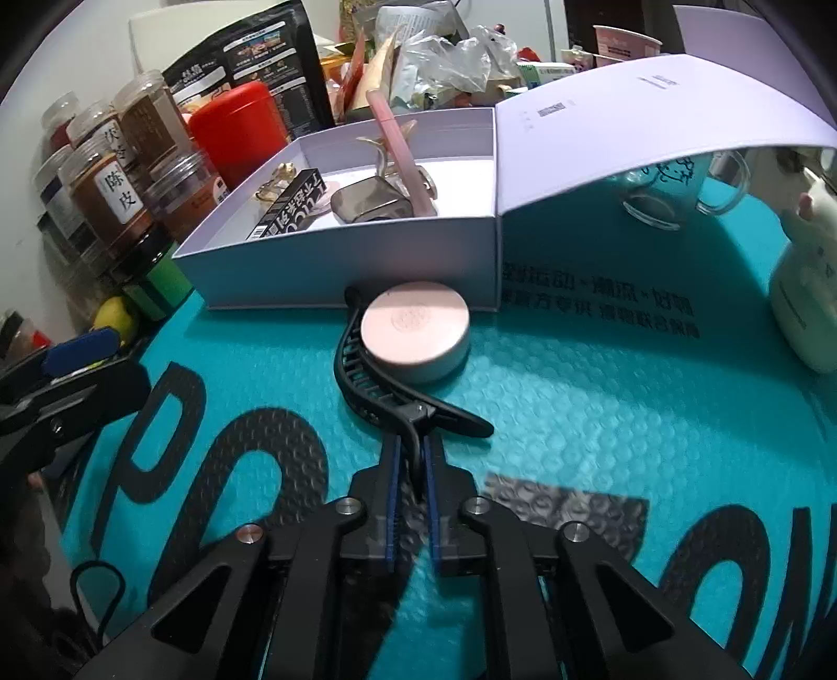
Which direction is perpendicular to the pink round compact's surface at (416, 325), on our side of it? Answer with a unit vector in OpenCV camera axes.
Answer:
(-0.16, -0.55, -0.82)
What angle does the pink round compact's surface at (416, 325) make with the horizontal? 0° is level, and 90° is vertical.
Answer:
3°
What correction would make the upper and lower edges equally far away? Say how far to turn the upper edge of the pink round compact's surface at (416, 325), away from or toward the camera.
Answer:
Turn it 37° toward the camera
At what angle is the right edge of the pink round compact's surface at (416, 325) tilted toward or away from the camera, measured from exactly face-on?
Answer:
12° toward the camera
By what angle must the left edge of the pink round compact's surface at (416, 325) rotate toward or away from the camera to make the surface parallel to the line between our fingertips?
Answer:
Turn it 11° toward the camera
